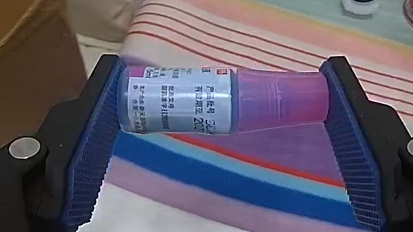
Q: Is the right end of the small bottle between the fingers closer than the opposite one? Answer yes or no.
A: no
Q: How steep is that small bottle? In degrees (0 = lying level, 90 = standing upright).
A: 2 degrees
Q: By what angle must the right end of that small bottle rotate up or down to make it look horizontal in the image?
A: turn it 1 degree down
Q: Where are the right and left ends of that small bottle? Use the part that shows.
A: (328, 97) and (118, 102)
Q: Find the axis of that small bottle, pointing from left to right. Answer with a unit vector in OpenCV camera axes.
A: (0.99, -0.02, 0.12)
